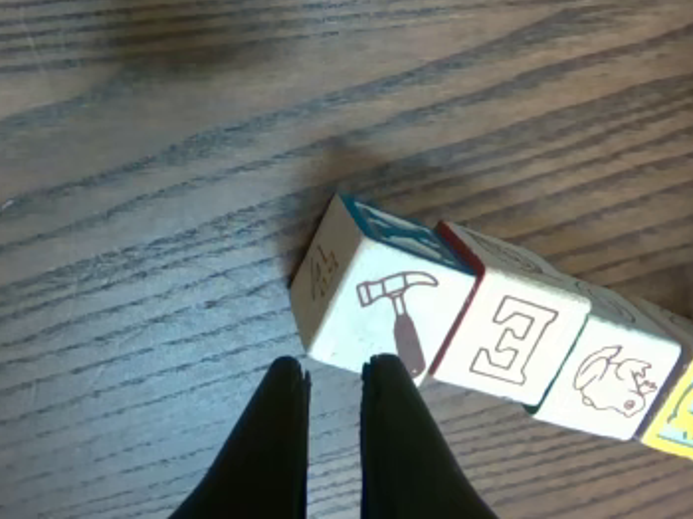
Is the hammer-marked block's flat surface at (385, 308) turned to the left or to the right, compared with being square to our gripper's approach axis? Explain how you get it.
Normal (right, down, forward): [0.21, 0.42, -0.88]
Fingers: [-0.03, -0.57, 0.82]
Result: Right
